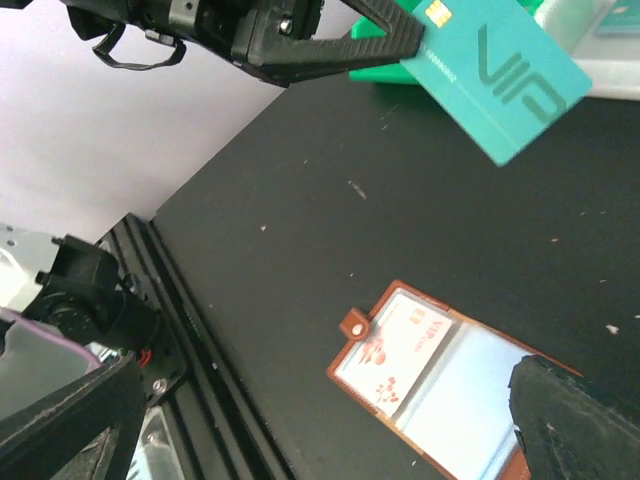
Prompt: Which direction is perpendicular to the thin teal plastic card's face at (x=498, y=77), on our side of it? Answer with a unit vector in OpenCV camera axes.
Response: (-0.21, 0.16, -0.96)

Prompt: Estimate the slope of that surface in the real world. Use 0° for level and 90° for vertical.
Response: 48 degrees.

